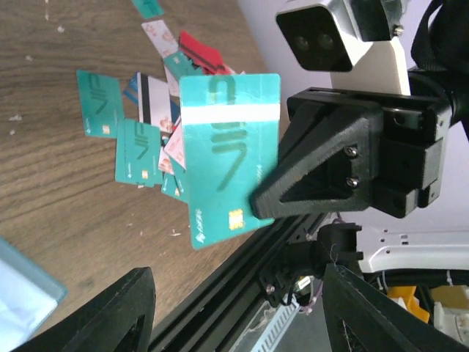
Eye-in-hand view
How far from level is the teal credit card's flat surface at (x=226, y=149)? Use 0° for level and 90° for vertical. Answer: 37°.
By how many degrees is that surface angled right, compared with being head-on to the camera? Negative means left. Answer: 28
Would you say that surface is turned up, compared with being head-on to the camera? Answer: No.
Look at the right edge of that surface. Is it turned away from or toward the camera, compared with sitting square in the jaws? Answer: Away from the camera.
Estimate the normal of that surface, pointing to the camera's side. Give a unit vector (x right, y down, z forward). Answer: (0.49, 0.28, -0.83)
